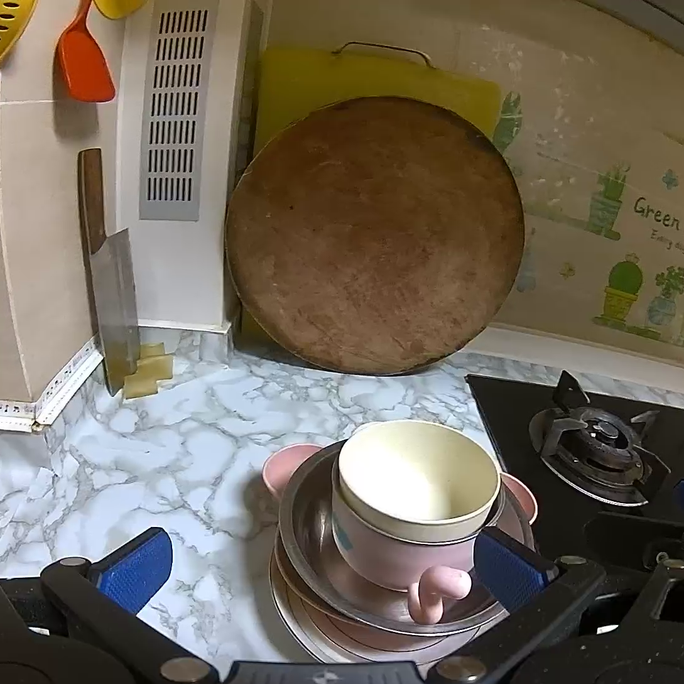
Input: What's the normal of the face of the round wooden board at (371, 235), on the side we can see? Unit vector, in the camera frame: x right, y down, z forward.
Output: x=0.07, y=0.48, z=-0.87
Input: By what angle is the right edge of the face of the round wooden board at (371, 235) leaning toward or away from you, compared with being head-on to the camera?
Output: Away by 8 degrees
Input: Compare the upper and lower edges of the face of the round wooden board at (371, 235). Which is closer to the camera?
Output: Upper
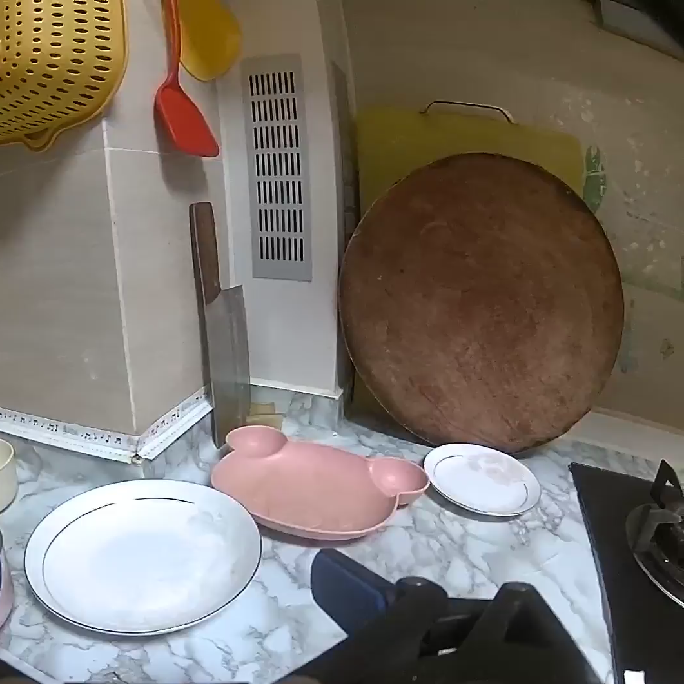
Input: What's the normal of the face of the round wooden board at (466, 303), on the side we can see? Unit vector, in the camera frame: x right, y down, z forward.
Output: x=-0.14, y=0.31, z=-0.94
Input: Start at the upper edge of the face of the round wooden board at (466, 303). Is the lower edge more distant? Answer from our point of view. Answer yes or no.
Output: Yes
